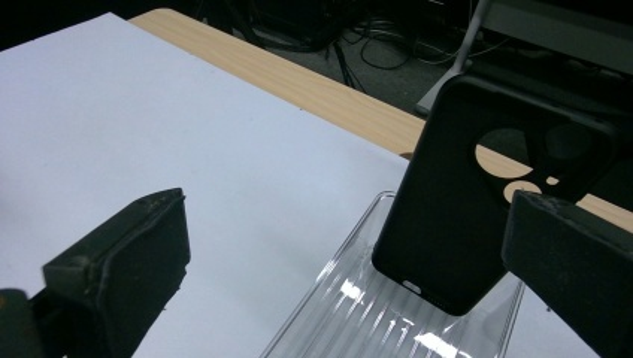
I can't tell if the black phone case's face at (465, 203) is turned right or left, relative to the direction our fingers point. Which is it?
Left.
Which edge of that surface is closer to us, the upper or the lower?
Upper.
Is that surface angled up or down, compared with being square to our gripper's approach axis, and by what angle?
21 degrees down.
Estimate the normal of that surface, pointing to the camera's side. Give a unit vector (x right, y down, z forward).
(-0.50, 0.53, -0.69)
